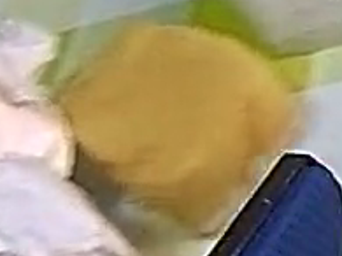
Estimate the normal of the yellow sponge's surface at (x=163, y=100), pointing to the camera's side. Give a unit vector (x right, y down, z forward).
(-0.54, -0.58, -0.61)

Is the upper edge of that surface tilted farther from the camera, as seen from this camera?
yes

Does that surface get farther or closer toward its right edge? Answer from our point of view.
closer

